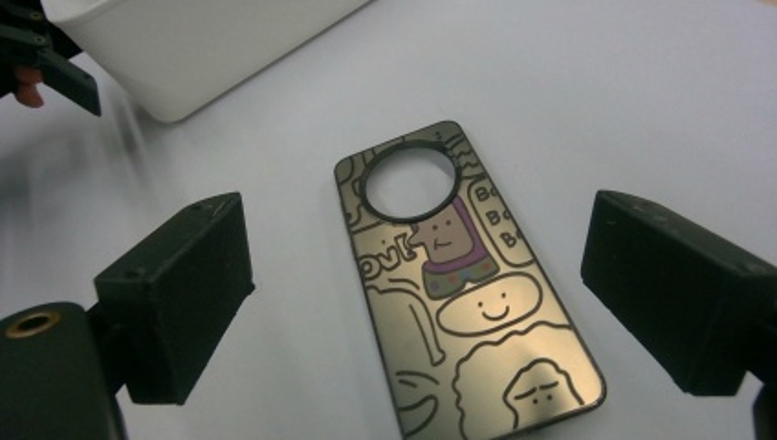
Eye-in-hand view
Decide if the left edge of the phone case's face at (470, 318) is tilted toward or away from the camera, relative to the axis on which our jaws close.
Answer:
away from the camera
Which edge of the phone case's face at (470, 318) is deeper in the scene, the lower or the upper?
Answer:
the upper edge
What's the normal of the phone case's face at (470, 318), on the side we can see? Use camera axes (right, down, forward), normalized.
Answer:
x=-0.22, y=-0.53, z=-0.82
